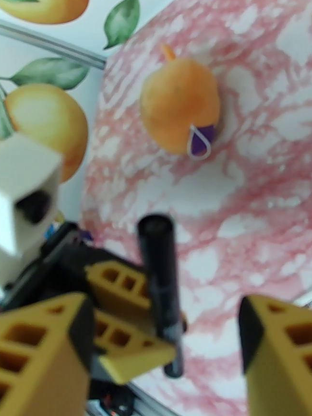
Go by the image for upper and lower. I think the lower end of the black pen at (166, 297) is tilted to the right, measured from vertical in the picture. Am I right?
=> yes
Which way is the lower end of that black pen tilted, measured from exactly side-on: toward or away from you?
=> away from me
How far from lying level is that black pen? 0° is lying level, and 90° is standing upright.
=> 32 degrees
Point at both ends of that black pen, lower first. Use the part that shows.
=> (181, 376) and (152, 214)
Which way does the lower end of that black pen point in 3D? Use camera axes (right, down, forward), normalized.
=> x=0.12, y=0.80, z=0.59
